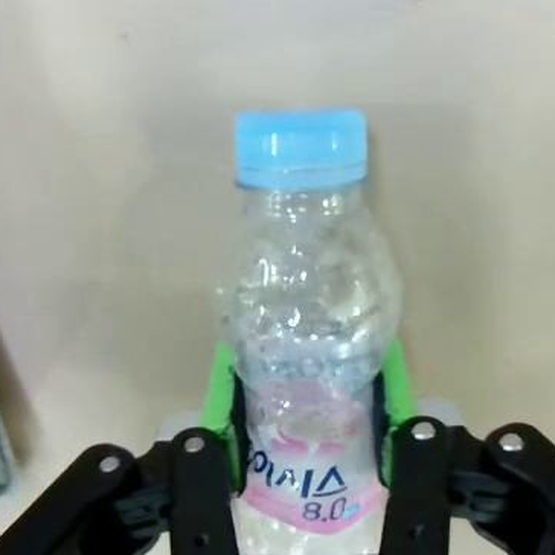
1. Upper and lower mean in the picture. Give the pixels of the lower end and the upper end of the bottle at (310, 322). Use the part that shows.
(311, 534) and (307, 111)
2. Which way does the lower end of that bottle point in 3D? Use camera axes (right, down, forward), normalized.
(0.01, 1.00, 0.04)
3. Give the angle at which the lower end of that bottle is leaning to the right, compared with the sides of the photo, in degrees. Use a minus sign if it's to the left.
1
